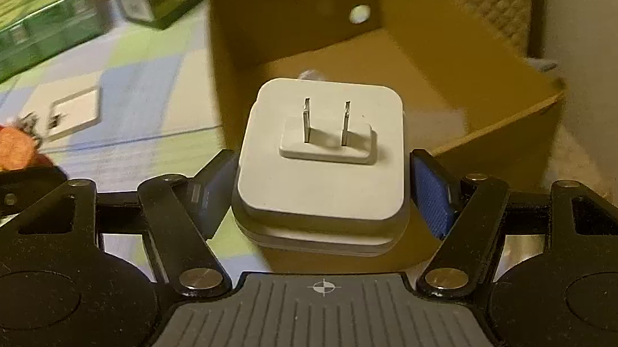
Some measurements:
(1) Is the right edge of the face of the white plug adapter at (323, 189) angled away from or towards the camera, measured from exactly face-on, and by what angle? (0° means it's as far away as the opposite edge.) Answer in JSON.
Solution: {"direction": "towards", "degrees": 1}
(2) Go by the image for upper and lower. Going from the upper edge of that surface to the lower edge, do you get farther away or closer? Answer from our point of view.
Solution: Closer
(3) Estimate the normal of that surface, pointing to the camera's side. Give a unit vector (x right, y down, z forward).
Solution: [-0.04, -0.52, -0.85]
